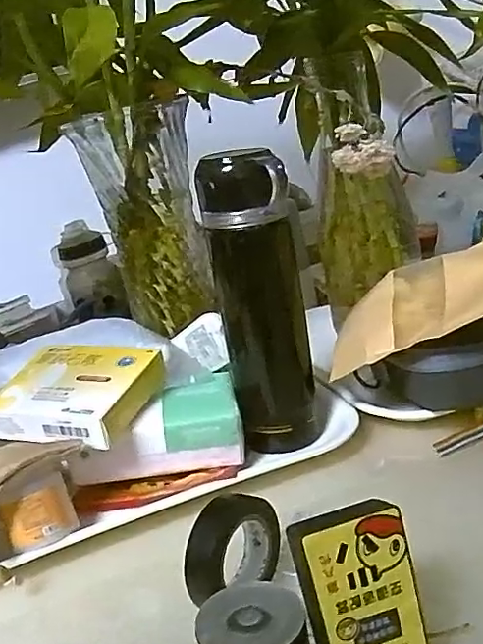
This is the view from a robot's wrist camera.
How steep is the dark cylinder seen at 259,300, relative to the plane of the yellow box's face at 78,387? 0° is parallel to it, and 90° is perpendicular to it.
80°
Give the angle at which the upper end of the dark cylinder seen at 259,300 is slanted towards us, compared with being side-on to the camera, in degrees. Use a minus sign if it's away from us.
18
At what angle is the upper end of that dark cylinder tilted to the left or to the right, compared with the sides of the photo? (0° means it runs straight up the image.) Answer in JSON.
{"direction": "left", "degrees": 10}
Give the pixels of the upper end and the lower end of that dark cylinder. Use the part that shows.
231,151 and 285,452
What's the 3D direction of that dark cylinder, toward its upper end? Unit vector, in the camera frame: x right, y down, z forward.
x=-0.17, y=-0.93, z=-0.31
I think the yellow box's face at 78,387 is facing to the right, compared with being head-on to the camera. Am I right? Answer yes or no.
no
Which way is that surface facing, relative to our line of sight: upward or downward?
up
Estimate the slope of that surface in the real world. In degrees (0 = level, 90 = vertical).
9°
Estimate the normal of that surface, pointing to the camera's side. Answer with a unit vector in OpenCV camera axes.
x=-0.12, y=-0.88, z=-0.46
